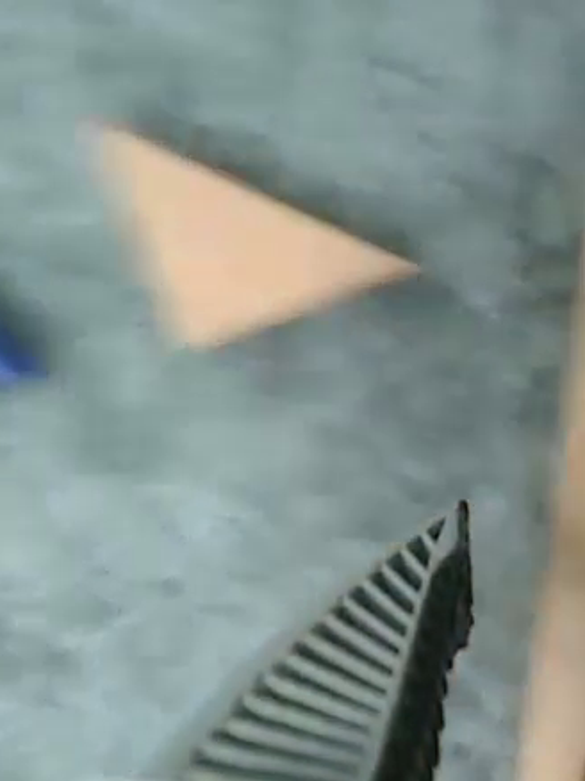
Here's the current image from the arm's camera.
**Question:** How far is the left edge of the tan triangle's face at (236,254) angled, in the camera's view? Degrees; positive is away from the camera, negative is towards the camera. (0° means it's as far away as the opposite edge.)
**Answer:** 18

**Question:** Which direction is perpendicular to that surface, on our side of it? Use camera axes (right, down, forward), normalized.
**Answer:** (-0.25, 0.15, -0.96)

